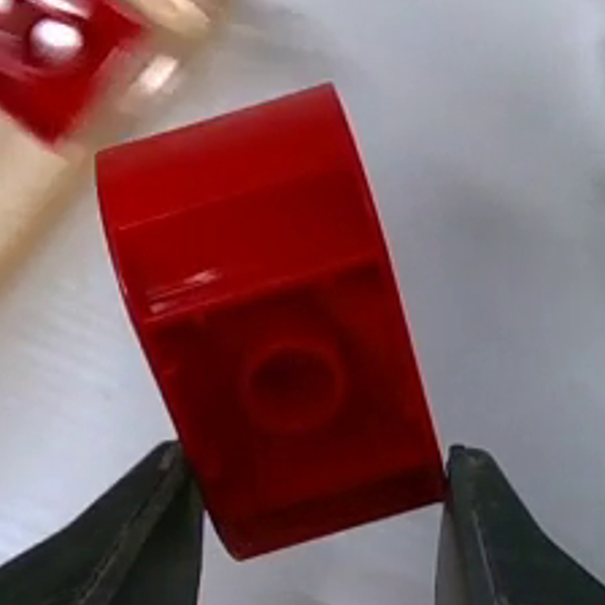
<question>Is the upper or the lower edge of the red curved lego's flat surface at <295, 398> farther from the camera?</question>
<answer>Lower.</answer>
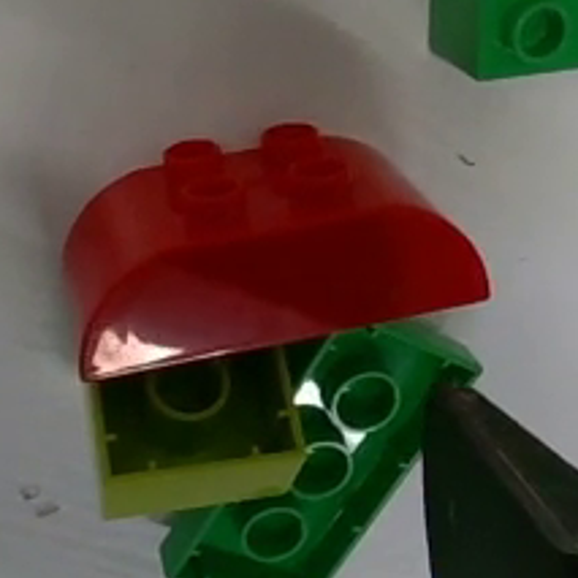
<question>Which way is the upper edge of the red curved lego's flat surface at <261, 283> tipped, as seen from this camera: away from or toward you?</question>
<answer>Toward.</answer>
